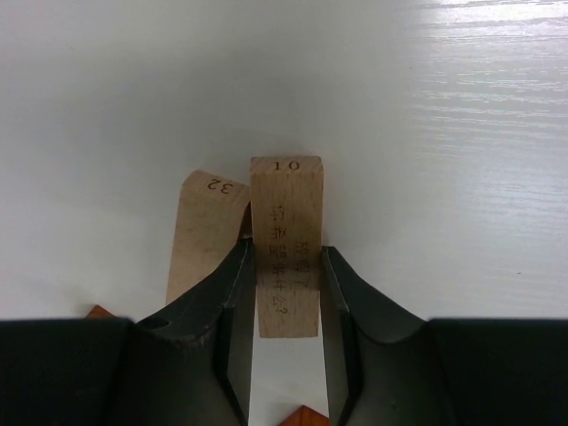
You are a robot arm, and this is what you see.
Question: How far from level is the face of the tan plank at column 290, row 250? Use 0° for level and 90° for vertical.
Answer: 10°.

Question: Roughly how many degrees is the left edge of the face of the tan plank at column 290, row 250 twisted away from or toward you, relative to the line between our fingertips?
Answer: Away from me by 1°.

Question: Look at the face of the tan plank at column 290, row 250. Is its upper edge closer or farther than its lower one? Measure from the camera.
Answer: Closer.

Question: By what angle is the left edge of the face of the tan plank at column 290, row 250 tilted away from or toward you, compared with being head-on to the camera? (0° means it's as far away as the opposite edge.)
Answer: Away from me by 2°.

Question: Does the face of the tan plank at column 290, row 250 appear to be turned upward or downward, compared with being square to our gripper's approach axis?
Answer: Upward.

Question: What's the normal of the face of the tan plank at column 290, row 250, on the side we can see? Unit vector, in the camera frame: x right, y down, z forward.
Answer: [-0.04, 0.47, -0.88]

